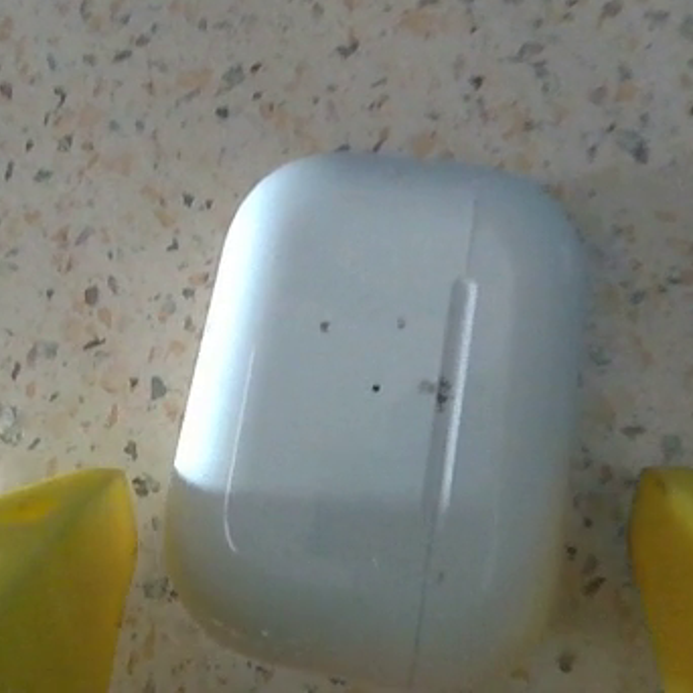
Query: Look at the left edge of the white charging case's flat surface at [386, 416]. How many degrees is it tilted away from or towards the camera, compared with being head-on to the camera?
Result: Away by 1 deg.
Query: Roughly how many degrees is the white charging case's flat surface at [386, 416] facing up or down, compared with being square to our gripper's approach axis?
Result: Up by 45 deg.
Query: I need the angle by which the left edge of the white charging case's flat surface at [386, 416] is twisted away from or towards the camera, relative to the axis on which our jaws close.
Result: Away by 1 deg.
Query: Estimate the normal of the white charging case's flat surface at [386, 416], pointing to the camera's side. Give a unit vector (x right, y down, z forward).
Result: (-0.06, -0.16, -0.99)
